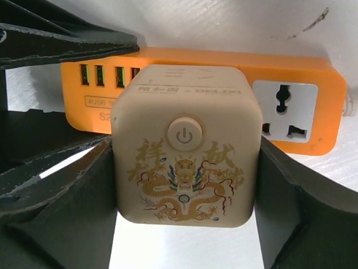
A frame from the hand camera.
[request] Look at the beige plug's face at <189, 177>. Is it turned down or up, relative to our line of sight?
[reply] Down
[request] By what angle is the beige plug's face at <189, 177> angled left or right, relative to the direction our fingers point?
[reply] Left by 3 deg
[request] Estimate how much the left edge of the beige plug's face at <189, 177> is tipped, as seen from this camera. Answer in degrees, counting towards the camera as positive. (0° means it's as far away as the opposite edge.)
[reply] -3
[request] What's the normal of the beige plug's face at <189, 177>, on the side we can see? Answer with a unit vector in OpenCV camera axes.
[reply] x=-0.07, y=0.36, z=-0.93
